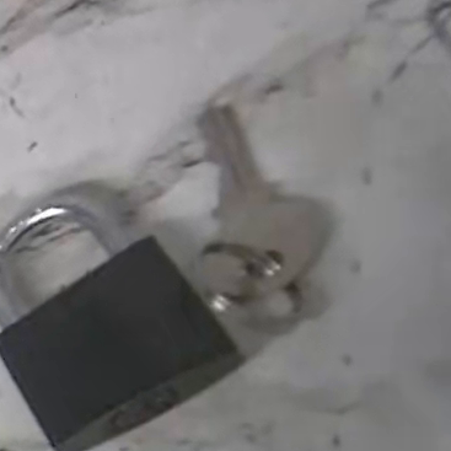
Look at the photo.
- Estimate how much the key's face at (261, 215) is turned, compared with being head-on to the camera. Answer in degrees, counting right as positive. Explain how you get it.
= Normal (right, down, forward): x=-0.22, y=-0.42, z=-0.88
Result: -13
